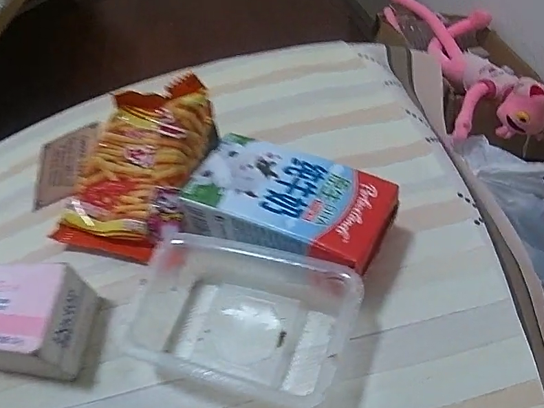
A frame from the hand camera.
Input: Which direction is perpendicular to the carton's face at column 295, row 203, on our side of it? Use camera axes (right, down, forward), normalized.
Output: x=-0.09, y=-0.63, z=-0.77
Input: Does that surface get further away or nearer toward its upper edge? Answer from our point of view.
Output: Further away.
